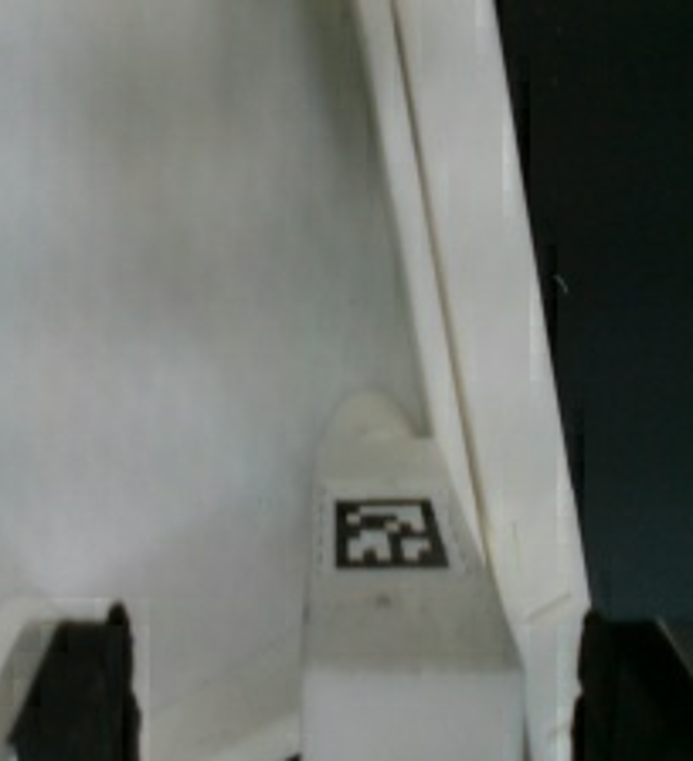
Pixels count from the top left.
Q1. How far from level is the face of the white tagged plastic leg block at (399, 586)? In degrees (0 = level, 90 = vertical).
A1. 89°

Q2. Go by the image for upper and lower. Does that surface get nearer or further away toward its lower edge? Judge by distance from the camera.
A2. Nearer

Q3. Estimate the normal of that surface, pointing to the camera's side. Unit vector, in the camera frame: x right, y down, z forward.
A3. x=-0.02, y=-0.98, z=-0.20

